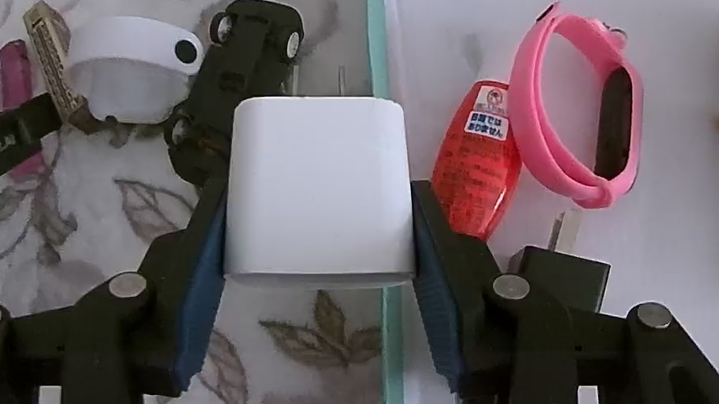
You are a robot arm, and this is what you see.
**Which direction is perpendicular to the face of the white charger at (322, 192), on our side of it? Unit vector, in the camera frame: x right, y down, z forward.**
(0.10, -0.24, -0.96)

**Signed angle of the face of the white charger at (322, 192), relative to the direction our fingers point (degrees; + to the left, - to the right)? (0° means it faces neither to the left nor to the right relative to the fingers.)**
-1

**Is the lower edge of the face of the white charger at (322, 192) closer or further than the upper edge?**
closer

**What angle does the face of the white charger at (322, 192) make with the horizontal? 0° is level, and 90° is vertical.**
16 degrees

